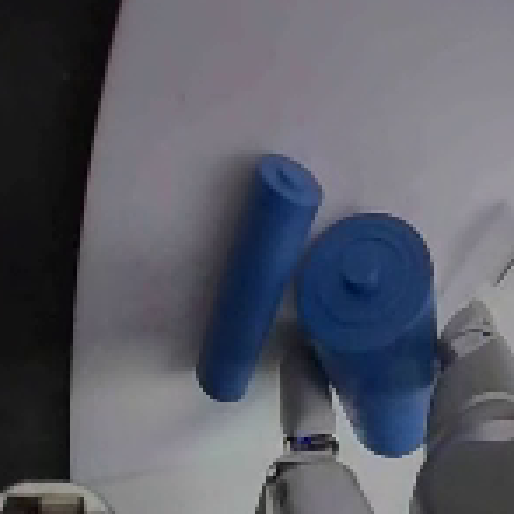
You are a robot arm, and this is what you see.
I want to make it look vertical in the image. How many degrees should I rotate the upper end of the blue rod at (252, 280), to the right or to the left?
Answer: Turn it 20° to the left
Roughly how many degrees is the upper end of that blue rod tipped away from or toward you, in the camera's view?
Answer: 37° toward me
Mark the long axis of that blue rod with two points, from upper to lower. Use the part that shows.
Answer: (297, 163) and (213, 398)
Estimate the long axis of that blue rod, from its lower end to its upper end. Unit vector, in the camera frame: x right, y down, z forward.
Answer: [0.34, -0.76, -0.55]
